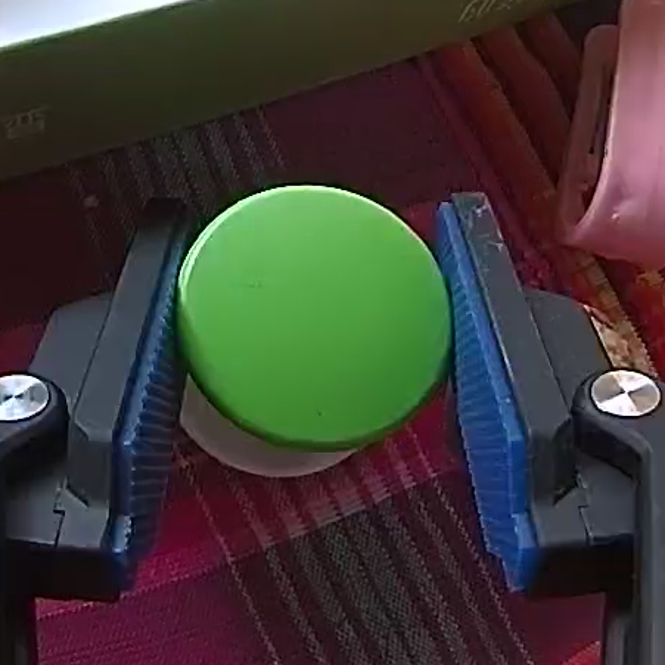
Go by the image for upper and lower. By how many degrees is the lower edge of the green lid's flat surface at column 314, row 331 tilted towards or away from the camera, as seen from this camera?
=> 16 deg towards.
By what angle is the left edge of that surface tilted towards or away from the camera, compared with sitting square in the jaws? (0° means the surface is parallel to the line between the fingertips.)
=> 7 deg towards.
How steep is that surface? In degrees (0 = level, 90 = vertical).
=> 3 deg.
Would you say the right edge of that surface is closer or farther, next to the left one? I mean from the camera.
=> Farther.
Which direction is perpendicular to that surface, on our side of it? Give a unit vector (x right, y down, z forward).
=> x=0.15, y=-0.28, z=-0.95
